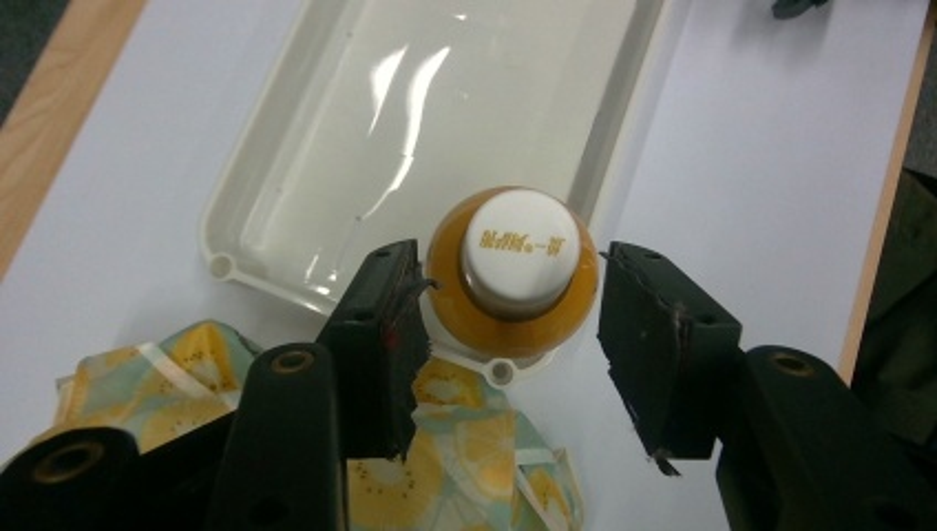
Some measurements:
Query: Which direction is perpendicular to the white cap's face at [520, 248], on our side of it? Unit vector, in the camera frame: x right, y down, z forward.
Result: x=0.01, y=-0.11, z=-0.99
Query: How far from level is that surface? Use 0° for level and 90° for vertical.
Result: 4 deg
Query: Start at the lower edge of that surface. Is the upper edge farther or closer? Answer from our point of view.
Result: farther
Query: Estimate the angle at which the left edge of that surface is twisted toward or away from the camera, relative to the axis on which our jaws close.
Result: 0 deg
